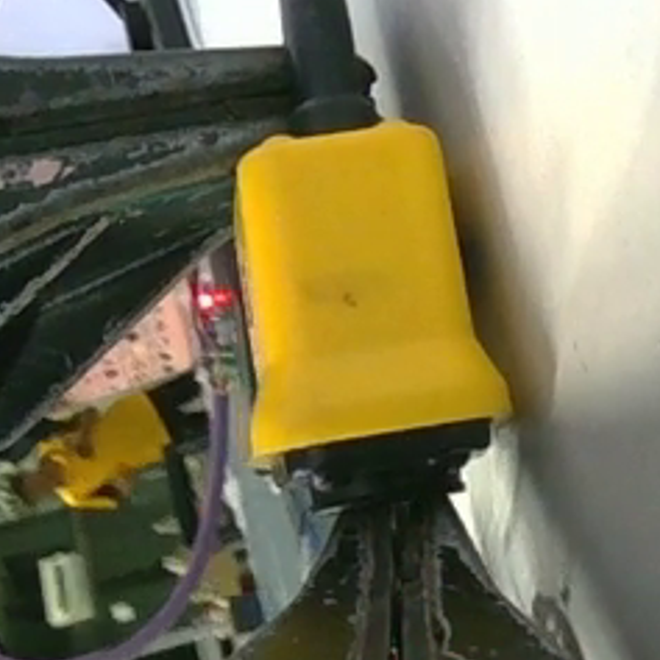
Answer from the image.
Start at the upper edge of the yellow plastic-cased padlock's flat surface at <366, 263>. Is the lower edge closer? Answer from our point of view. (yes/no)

yes

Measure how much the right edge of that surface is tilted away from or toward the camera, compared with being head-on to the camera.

4 degrees away from the camera

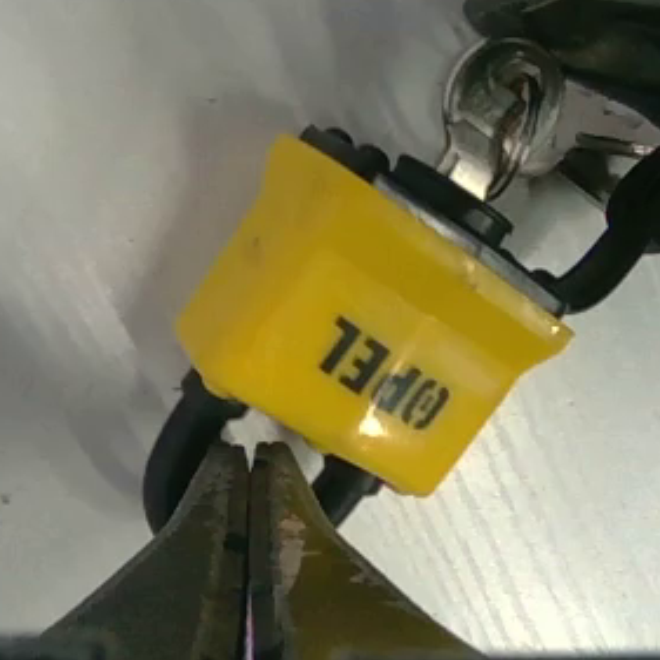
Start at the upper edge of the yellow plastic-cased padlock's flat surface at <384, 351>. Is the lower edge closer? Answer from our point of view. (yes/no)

no

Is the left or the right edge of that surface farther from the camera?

the right edge

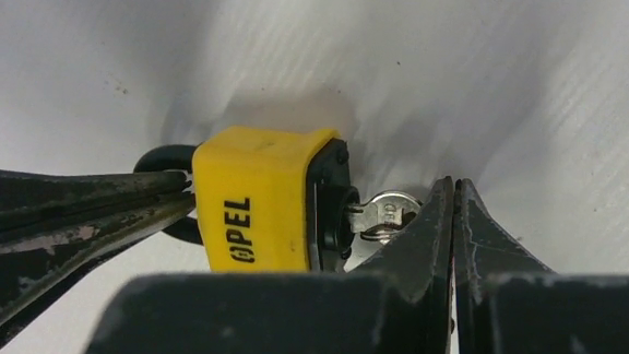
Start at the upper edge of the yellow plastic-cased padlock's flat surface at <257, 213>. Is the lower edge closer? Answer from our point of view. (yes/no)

no

